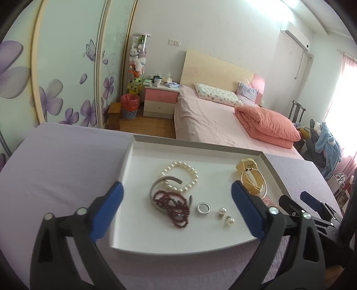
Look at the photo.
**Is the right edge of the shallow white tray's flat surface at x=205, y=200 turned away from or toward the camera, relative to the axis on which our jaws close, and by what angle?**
11° away from the camera

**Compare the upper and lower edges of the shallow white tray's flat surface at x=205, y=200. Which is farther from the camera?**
The upper edge

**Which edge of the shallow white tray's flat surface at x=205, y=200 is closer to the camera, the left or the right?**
The left edge

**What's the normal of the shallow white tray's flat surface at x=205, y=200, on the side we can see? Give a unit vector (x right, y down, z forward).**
(0.21, -0.77, -0.60)

